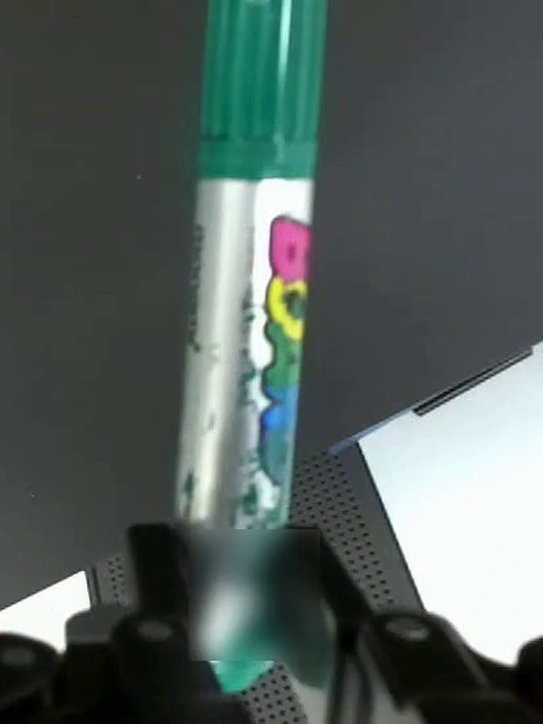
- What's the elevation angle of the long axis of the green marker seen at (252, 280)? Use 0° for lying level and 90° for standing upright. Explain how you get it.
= Ends: upper (272, 0); lower (235, 529)
Axis, lower to upper (right, down, forward): x=0.06, y=-0.99, z=-0.10
Up: x=0.26, y=0.72, z=-0.65
Result: 39 degrees
